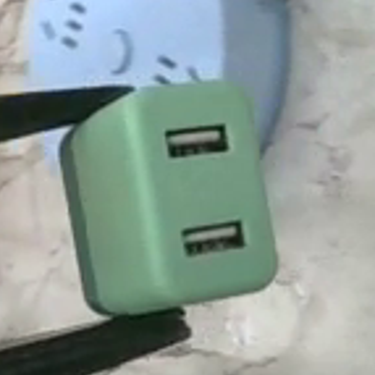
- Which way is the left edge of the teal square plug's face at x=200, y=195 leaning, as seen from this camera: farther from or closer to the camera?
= Closer to the camera.
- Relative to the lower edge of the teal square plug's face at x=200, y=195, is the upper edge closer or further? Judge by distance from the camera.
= Further.
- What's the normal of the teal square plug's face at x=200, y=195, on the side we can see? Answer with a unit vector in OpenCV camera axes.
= [0.38, -0.14, -0.91]
